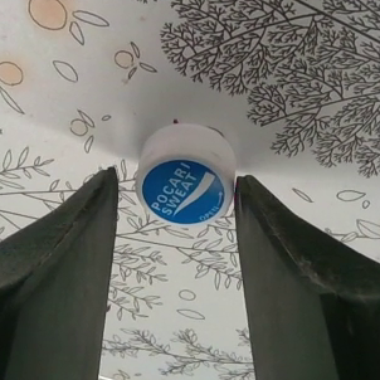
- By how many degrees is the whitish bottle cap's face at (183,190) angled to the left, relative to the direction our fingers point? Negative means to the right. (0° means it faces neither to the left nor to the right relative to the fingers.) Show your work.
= Normal (right, down, forward): x=-0.07, y=0.50, z=-0.86
Fingers: x=-0.01, y=-0.85, z=0.53
Result: 5
